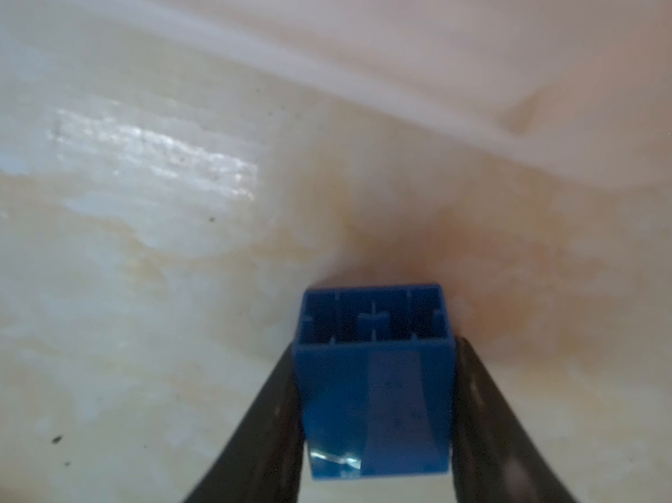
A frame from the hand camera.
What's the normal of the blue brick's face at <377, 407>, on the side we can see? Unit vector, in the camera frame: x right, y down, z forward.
(-0.08, 0.50, -0.86)
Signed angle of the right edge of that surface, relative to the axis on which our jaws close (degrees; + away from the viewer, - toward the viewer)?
0
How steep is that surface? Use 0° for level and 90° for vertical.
7°.
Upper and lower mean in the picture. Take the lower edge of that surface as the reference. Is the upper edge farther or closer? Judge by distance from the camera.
Closer.
